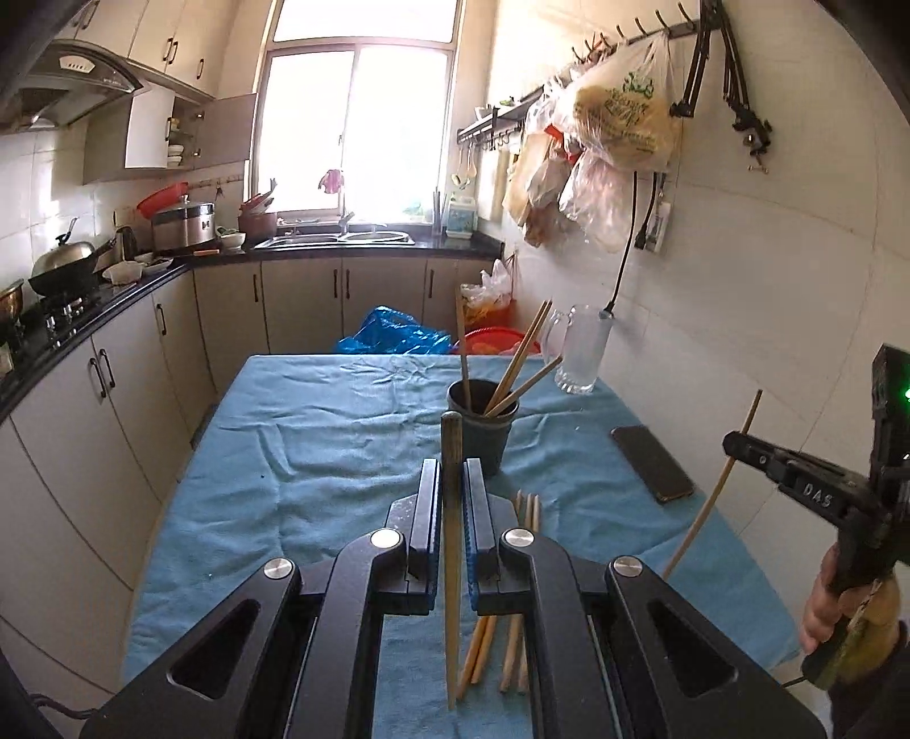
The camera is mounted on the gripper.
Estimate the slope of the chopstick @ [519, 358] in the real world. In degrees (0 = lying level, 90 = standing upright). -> 58°
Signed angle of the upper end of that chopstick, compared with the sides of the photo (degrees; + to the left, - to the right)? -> -28
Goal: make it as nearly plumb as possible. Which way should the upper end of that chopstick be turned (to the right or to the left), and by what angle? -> Turn it left by 17°
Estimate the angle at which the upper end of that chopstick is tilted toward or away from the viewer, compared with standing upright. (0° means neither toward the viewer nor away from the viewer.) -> Away by 28°
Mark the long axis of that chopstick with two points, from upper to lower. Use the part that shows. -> [549, 300] and [488, 415]
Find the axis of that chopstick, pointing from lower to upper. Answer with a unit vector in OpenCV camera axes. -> (0.47, -0.88, -0.04)
